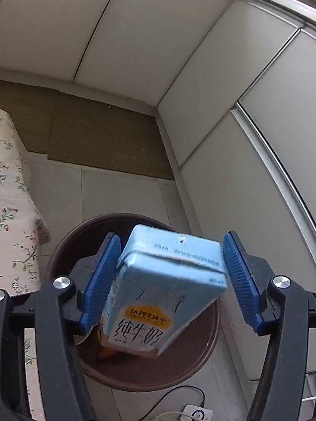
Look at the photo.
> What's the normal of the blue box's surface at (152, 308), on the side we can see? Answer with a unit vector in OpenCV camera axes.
x=-0.11, y=0.49, z=-0.87
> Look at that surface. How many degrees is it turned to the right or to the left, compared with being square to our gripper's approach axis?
Left by 4°
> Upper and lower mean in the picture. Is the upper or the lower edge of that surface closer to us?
Upper
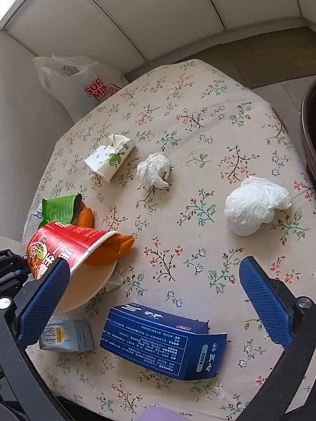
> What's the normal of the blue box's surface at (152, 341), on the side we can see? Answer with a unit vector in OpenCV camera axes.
x=-0.47, y=-0.36, z=-0.81
